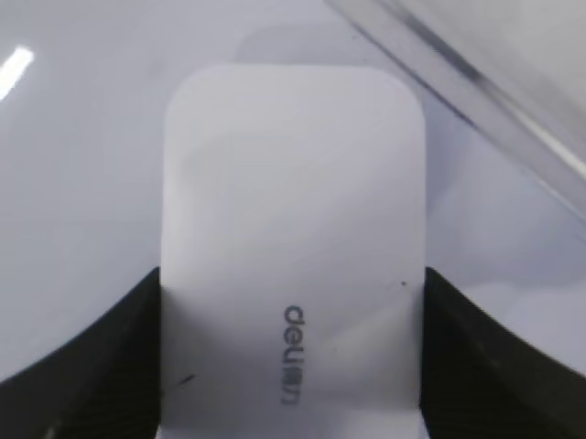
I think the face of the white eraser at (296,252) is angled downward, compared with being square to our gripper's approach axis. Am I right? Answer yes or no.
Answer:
no
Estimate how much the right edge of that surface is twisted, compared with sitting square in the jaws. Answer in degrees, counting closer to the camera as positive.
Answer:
0
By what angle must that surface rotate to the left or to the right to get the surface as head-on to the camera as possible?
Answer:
turn it 2 degrees left
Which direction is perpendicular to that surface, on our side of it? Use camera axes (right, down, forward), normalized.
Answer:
x=0.03, y=0.03, z=-1.00
